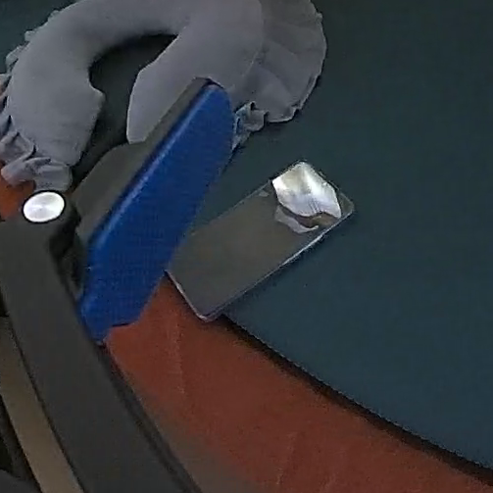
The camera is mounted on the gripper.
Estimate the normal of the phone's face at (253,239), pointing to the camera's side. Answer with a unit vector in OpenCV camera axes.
x=-0.32, y=-0.46, z=-0.83

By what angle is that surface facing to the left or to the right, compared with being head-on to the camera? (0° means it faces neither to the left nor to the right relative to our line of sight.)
To the left by 21 deg

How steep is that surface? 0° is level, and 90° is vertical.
0 deg

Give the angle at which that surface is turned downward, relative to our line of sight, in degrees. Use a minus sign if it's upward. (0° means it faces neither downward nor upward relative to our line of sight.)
-30

